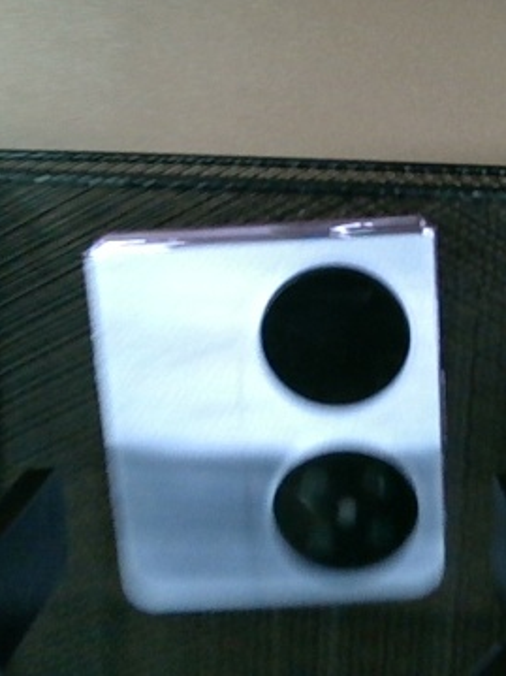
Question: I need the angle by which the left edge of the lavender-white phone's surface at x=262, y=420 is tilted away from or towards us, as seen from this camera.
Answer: away by 6 degrees

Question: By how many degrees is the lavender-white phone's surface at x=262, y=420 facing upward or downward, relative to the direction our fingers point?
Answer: 0 degrees

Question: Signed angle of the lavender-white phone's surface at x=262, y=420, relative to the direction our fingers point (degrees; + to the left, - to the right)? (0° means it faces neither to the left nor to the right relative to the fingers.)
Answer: 1

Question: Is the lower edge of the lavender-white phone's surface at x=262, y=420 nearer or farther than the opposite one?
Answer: farther

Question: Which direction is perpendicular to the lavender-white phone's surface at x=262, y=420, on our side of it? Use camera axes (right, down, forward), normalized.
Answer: [-0.11, 0.27, -0.96]

